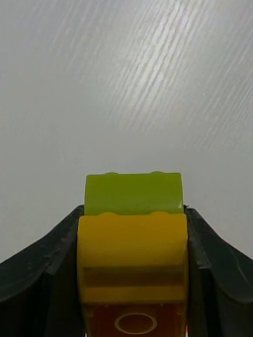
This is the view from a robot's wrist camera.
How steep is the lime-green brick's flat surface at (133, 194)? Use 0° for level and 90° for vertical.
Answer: 36 deg
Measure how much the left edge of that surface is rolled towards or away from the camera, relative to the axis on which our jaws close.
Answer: towards by 1 deg
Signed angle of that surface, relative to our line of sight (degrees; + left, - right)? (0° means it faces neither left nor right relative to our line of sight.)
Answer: 2
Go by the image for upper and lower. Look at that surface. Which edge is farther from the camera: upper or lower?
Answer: upper
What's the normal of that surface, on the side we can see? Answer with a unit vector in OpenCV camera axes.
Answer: [-0.04, -0.53, -0.85]
